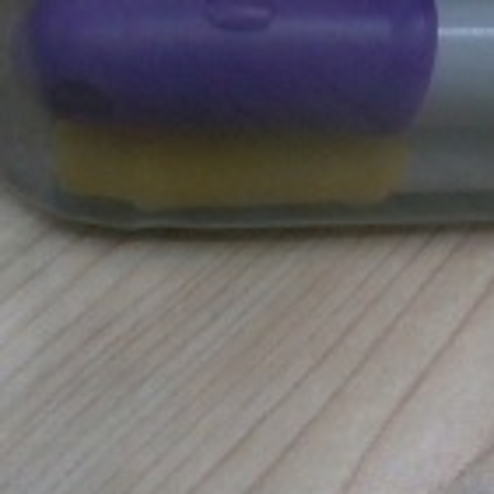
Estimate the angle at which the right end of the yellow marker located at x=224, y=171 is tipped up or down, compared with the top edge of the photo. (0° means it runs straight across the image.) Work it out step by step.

Ends: right x=405, y=174; left x=54, y=168
Result: 1 deg down

